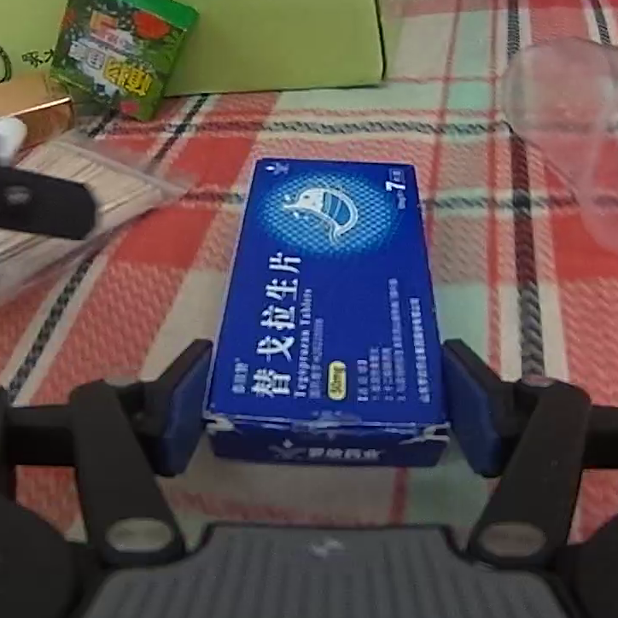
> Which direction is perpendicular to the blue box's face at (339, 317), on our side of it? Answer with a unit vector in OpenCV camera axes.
x=-0.01, y=-0.68, z=-0.74
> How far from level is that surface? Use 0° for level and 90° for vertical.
8 degrees
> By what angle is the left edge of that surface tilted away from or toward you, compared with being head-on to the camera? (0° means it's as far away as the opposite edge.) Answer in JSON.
{"direction": "toward", "degrees": 2}
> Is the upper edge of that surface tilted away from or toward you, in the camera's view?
away
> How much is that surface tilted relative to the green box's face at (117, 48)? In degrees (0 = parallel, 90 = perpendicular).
89 degrees
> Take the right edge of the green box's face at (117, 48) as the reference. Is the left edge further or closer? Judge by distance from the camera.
further
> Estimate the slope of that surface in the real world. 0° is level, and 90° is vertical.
89 degrees
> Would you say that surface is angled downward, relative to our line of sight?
yes
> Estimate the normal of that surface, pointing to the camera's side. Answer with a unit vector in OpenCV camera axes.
x=-0.14, y=0.75, z=-0.65
